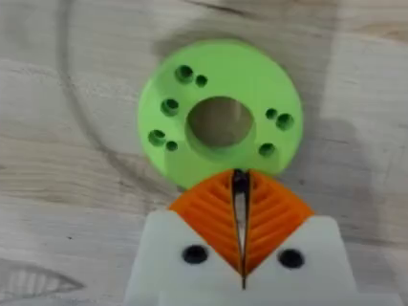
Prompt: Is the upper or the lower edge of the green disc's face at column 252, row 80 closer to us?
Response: the upper edge

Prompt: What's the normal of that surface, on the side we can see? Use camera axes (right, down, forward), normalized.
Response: [-0.06, 0.43, -0.90]

